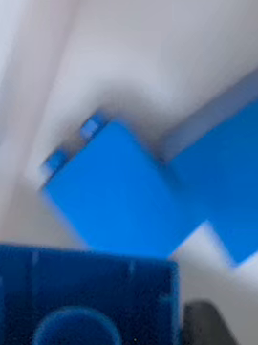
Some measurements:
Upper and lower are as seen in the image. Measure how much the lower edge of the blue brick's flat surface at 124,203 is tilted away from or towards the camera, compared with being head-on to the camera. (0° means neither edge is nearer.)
14 degrees away
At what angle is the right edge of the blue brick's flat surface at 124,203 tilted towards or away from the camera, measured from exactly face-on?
2 degrees towards
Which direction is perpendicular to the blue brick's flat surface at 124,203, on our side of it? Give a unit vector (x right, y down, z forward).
x=-0.03, y=0.21, z=-0.98
